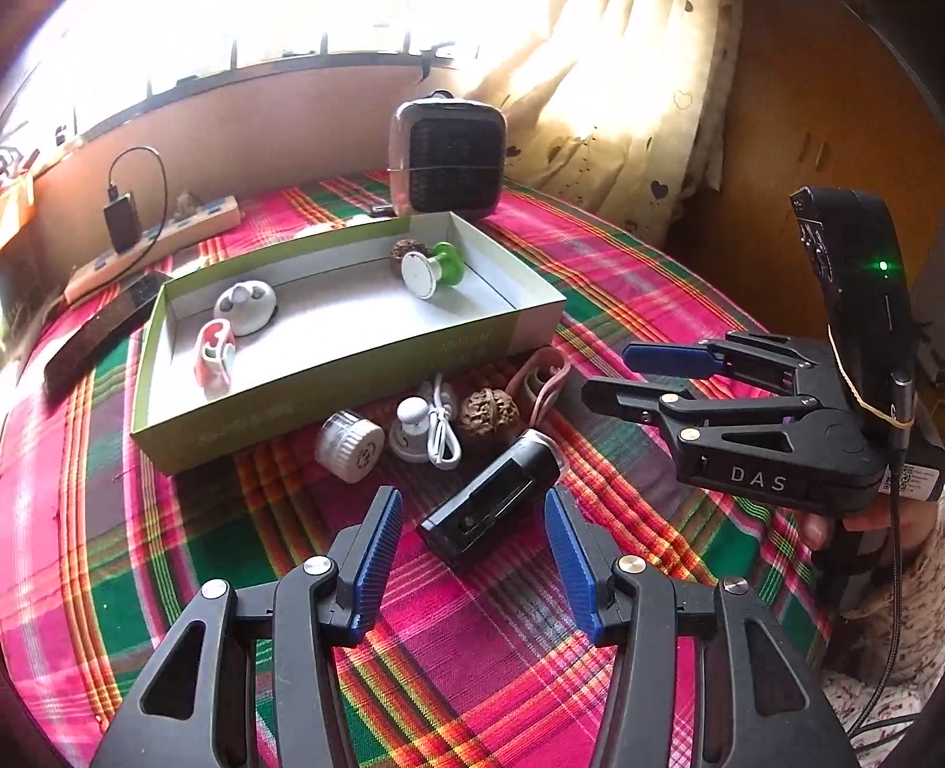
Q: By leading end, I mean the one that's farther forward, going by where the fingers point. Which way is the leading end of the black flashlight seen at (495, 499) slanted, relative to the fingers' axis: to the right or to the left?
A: right
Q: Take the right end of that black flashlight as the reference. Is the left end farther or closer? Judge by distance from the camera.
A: closer
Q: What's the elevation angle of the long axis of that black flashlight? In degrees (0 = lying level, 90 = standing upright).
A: 4 degrees
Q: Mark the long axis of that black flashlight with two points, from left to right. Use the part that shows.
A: (433, 552) and (555, 443)
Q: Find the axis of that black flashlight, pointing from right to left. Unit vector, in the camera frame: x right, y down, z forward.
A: [-0.71, 0.49, -0.50]
